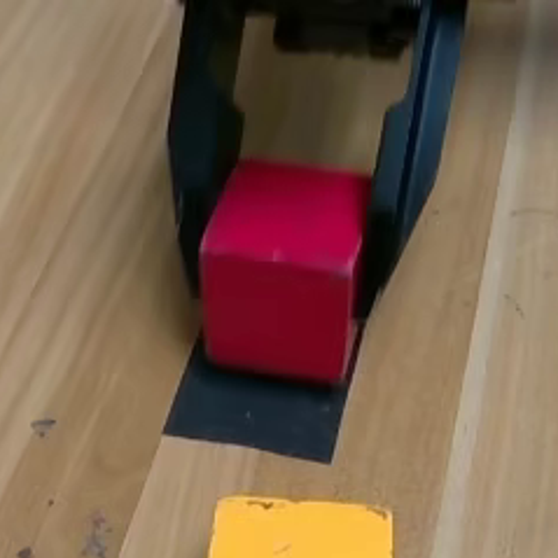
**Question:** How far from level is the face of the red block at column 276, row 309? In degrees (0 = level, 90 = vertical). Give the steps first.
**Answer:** Normal (right, down, forward): x=-0.22, y=0.60, z=-0.77
Up: x=0.01, y=-0.71, z=-0.71
Result: 83°

